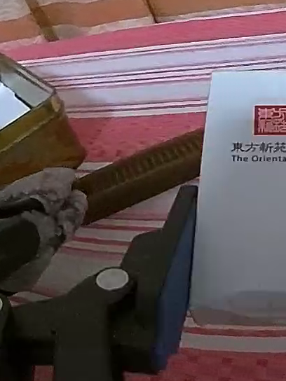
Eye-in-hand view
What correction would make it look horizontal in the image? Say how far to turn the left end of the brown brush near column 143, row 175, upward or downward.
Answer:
Turn it upward by 25°.
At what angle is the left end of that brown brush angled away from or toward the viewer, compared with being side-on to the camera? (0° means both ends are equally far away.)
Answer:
Toward the viewer by 3°.
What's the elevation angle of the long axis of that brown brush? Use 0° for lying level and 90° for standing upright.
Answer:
0°.
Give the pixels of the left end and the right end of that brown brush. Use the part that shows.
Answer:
column 76, row 206 and column 210, row 143
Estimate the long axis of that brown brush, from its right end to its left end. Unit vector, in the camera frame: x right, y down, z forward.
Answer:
[-0.90, 0.43, -0.03]
